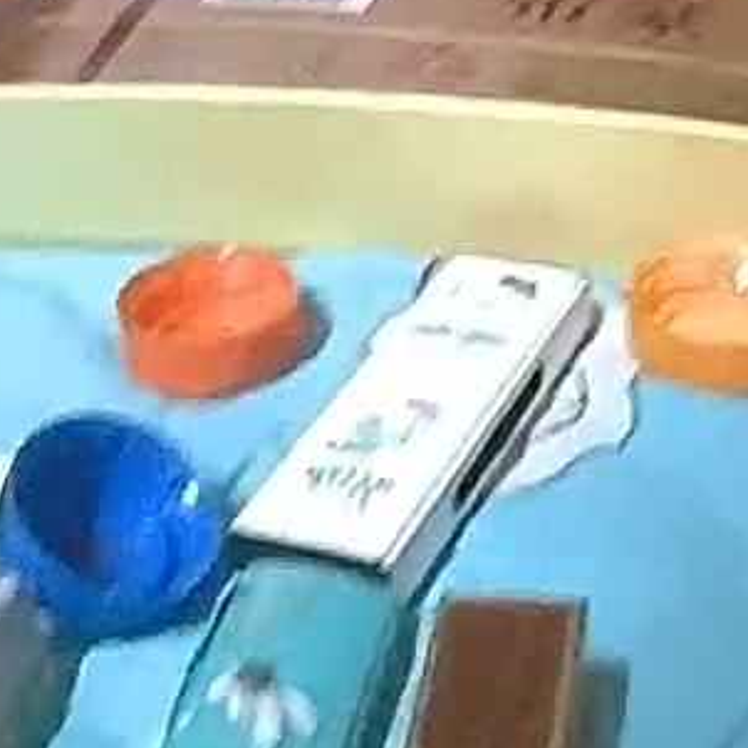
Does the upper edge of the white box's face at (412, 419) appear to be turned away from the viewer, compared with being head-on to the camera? Yes
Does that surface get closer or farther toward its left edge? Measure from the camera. Farther
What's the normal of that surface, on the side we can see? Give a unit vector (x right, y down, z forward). (-0.11, -0.83, -0.54)
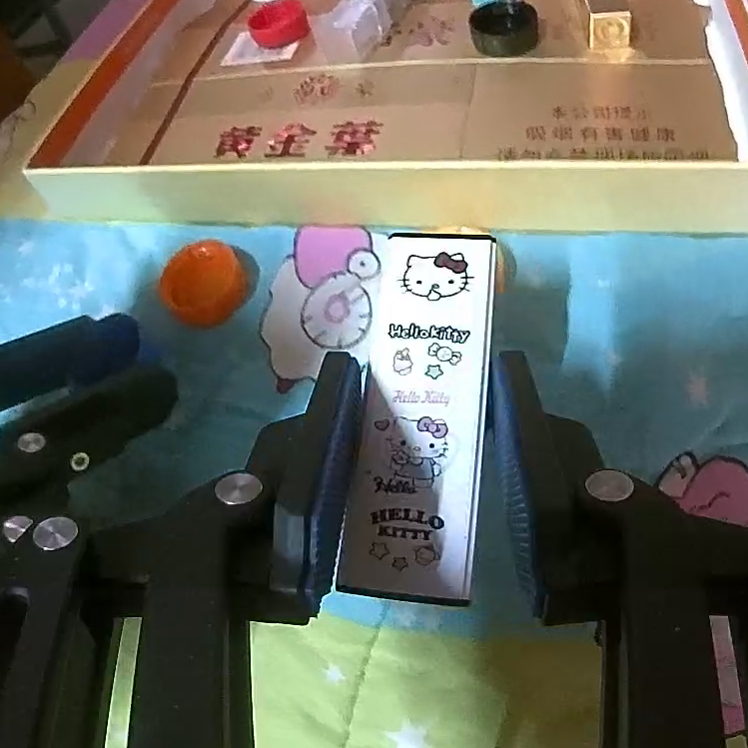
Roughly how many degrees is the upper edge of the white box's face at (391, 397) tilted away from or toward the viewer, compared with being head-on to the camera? Away by 15°
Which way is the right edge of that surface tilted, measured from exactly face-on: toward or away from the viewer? Toward
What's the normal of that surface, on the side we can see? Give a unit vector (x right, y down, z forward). (-0.21, -0.30, -0.93)
